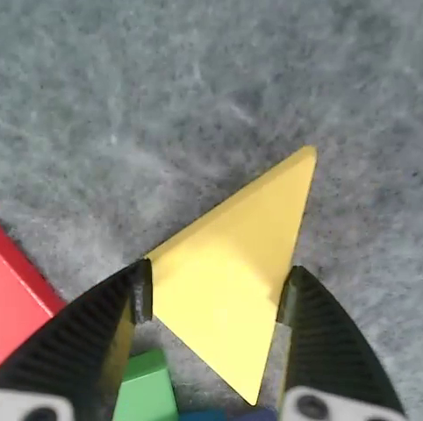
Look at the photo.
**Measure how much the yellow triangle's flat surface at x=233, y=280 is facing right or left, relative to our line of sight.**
right by 4°

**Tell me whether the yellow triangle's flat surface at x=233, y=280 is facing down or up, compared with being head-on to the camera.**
down

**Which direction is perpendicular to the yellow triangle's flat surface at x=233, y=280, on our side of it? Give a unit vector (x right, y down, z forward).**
x=0.01, y=0.41, z=-0.91

